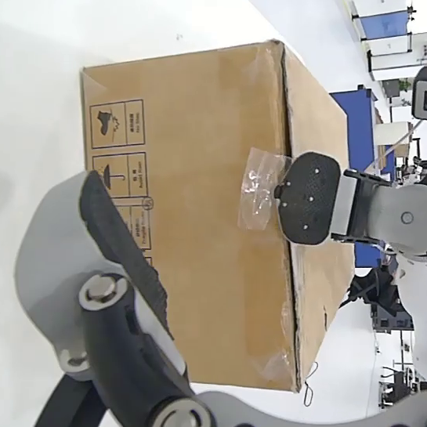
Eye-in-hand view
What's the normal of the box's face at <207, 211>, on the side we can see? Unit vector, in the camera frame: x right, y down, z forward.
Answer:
[-0.46, 0.09, -0.88]
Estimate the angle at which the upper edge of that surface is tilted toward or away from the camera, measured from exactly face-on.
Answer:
toward the camera by 5 degrees
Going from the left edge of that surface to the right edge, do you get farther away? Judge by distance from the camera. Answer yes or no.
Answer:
no
